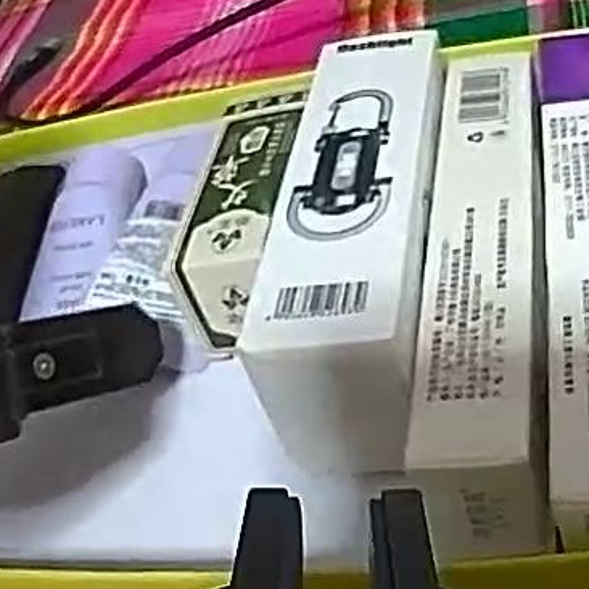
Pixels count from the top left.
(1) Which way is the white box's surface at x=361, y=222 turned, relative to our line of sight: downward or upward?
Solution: upward
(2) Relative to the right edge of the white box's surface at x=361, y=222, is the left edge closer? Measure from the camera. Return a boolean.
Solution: false
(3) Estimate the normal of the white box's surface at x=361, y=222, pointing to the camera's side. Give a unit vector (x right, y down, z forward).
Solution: [-0.24, -0.70, -0.68]
